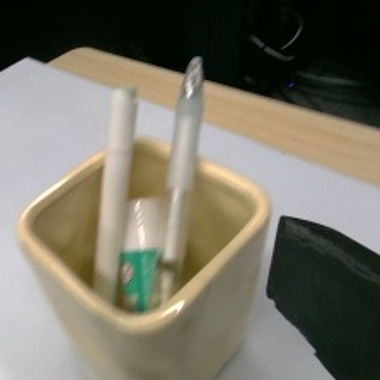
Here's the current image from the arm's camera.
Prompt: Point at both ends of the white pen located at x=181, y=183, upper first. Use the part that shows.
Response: x=196, y=57 and x=166, y=303

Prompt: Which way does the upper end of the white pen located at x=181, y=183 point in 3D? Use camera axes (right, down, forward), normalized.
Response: (0.12, -0.98, -0.17)

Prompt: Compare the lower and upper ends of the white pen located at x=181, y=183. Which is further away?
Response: The lower end

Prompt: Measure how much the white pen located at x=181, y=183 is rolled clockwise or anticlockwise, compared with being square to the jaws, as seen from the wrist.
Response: 3° clockwise

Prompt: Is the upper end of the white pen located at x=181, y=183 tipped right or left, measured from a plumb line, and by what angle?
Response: 11° right

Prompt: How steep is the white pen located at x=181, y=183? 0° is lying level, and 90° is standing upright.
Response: 55°

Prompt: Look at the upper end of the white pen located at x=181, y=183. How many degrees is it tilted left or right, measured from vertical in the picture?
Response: 7° right

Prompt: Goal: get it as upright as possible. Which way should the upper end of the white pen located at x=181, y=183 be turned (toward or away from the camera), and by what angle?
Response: Turn it 34° toward the camera

